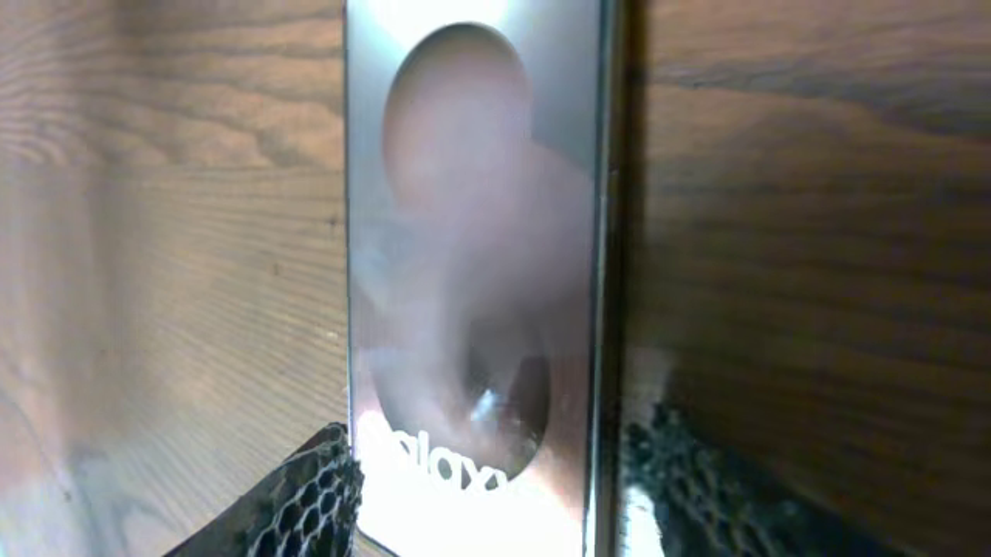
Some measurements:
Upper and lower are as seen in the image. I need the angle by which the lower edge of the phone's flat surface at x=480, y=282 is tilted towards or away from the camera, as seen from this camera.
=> 5° away
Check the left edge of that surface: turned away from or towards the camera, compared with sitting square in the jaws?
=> away
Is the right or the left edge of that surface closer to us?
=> right
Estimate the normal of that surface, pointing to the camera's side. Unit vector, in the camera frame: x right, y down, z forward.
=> x=-0.61, y=0.06, z=-0.79
